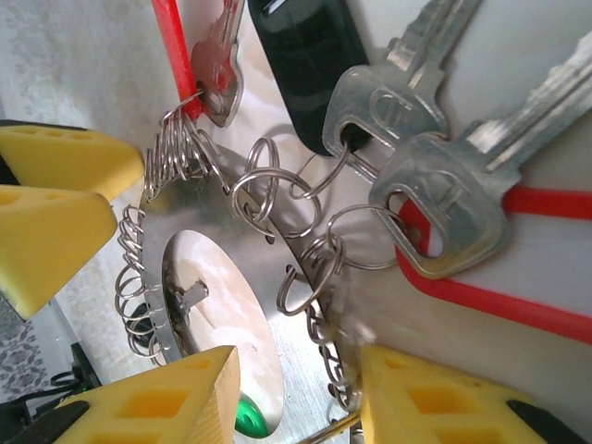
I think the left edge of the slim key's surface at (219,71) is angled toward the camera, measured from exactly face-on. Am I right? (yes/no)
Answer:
No.
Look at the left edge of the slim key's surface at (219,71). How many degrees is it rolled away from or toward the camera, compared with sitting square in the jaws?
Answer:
Away by 46 degrees.
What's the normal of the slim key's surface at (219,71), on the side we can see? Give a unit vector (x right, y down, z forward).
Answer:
(-0.71, 0.24, -0.66)
